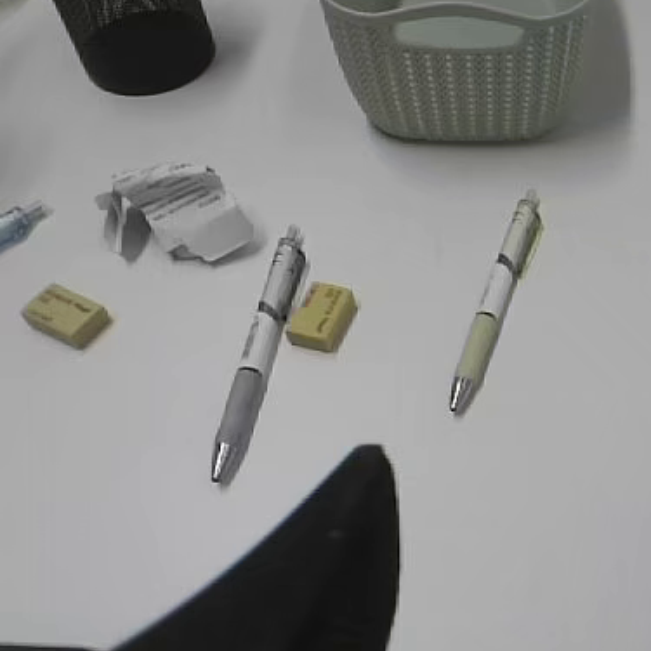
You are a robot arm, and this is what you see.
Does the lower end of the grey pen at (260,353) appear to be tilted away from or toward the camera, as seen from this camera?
toward the camera

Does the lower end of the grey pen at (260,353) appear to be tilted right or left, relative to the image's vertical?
left

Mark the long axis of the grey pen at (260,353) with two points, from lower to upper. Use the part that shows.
(219,482) and (298,228)

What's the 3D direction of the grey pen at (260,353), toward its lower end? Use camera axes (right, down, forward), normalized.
(-0.20, 0.80, -0.57)

